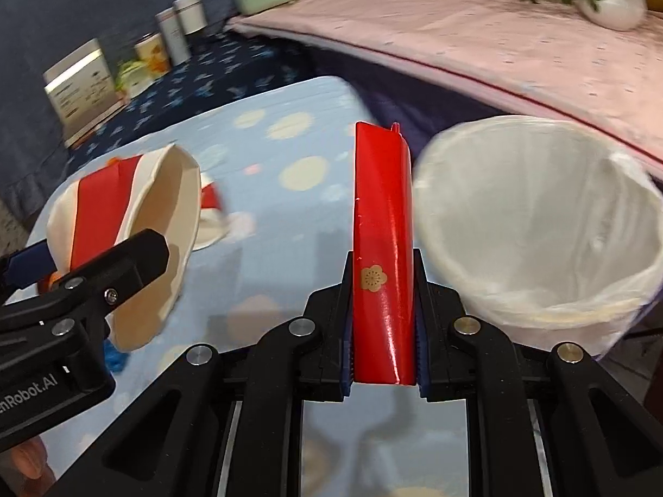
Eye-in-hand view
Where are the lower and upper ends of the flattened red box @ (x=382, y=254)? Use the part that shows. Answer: (x=383, y=386) and (x=383, y=121)
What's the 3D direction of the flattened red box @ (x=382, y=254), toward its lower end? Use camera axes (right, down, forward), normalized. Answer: [-0.07, 0.92, -0.39]
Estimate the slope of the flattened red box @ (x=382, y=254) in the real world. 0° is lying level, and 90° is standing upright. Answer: 9°
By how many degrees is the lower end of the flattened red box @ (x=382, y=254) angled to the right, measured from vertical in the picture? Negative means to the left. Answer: 0
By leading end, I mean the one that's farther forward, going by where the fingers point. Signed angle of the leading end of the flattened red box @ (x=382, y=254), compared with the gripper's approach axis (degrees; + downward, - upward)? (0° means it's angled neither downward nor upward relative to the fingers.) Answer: -40
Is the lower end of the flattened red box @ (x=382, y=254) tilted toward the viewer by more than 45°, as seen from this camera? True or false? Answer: false
